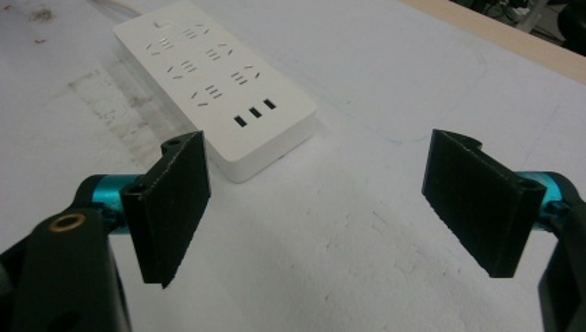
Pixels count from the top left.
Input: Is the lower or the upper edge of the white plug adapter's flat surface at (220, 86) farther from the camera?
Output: Upper
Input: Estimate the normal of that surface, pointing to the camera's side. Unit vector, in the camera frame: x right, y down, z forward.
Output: [0.00, -0.55, -0.84]
